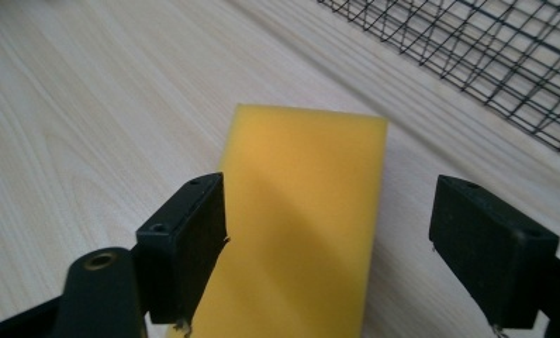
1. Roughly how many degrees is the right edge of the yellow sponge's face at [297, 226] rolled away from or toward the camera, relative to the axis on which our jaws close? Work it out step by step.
Normal (right, down, forward): x=-0.19, y=-0.33, z=-0.92
Line between the fingertips: x=1.00, y=0.01, z=-0.05
Result: toward by 8 degrees
